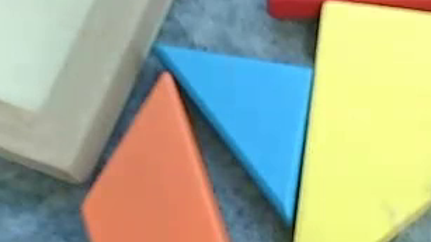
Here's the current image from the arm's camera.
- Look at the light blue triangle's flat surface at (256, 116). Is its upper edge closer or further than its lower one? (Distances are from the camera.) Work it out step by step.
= Normal (right, down, forward): (-0.16, -0.45, -0.88)
Result: further
